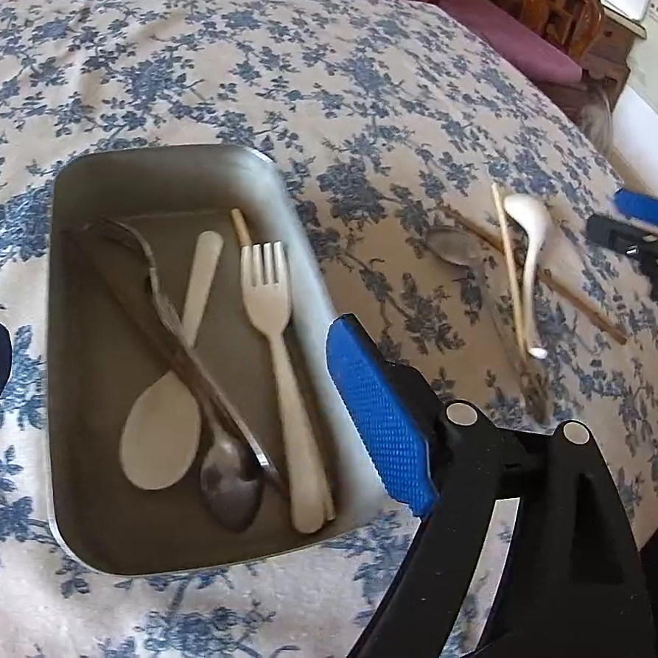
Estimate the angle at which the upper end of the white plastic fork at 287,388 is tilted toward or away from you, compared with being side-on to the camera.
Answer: away from me by 18°
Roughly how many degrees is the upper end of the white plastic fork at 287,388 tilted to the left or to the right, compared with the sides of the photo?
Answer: to the left by 13°
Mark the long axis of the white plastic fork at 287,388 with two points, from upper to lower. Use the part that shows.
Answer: 251,244 and 317,531
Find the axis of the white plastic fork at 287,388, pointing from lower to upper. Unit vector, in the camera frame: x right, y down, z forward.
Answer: (-0.29, -0.88, 0.38)
